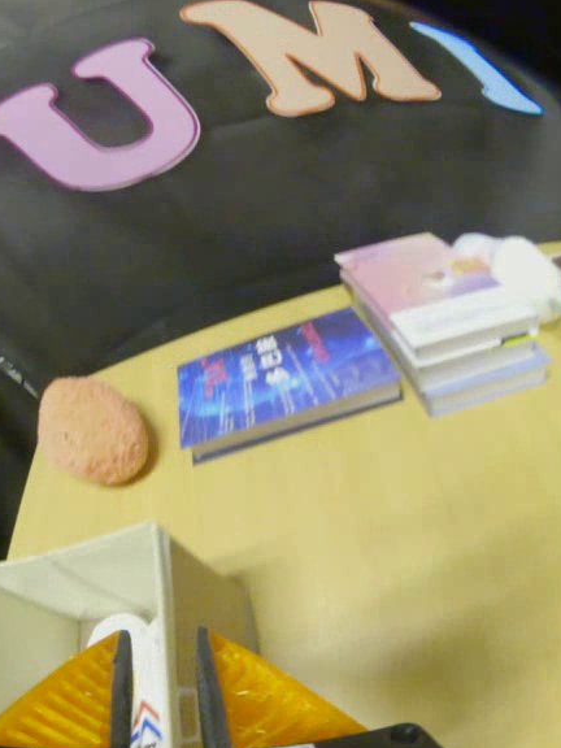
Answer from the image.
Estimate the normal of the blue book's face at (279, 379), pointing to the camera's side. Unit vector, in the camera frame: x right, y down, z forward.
[-0.29, -0.71, -0.65]
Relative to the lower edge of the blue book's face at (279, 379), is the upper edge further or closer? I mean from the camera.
further
